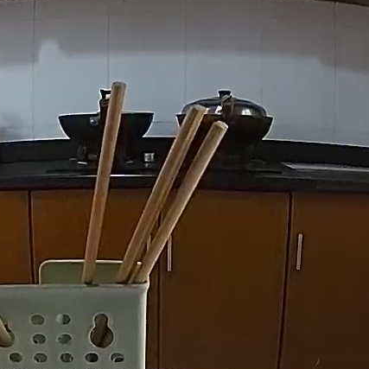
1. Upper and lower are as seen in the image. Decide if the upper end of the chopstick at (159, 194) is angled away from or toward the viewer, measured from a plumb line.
Toward the viewer
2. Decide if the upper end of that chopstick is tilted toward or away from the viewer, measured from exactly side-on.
Toward the viewer
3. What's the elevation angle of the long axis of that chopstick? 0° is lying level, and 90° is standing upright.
62°
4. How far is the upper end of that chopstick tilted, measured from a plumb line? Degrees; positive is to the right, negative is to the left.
22
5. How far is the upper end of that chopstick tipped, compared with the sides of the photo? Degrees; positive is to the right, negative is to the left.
24
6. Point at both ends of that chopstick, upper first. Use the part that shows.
(199, 105) and (120, 284)
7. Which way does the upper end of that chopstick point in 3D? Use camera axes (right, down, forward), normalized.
[0.39, -0.85, -0.36]
